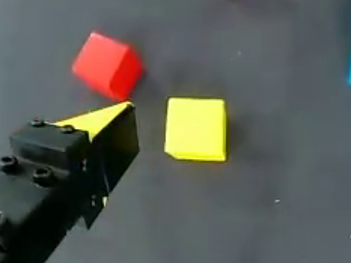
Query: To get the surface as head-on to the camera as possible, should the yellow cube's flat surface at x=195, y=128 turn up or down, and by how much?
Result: Turn it 12° down
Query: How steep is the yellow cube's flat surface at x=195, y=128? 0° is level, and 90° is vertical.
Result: 1°
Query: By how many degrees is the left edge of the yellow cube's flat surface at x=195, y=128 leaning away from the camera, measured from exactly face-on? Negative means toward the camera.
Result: 10
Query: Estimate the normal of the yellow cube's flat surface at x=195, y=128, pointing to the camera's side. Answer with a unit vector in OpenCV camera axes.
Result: x=-0.22, y=-0.20, z=-0.96
